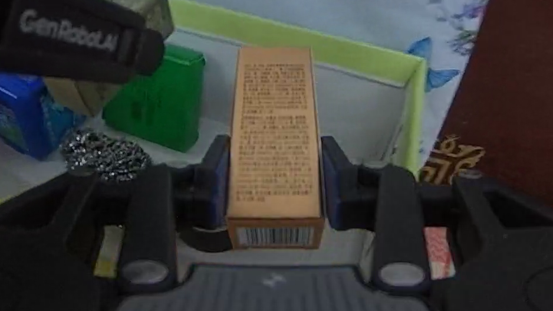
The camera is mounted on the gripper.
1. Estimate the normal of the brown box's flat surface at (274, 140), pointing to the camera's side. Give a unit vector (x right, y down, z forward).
x=-0.04, y=-0.62, z=-0.78
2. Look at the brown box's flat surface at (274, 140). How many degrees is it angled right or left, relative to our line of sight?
Left by 3°.
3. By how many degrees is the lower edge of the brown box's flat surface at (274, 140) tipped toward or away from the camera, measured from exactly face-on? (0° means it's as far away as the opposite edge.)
Toward by 41°.
